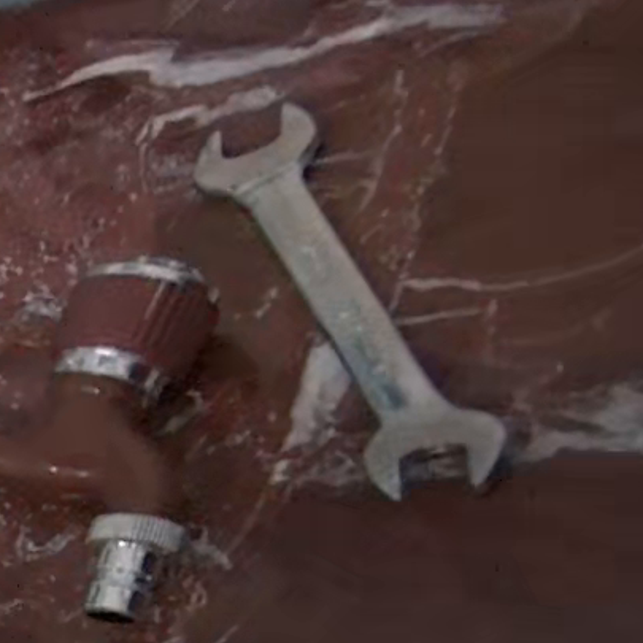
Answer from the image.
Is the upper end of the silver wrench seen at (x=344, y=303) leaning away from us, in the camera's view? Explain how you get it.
Ends: upper (x=234, y=122); lower (x=460, y=494)
Axis, lower to upper (right, down, forward): x=-0.37, y=-0.71, z=0.60
Result: yes
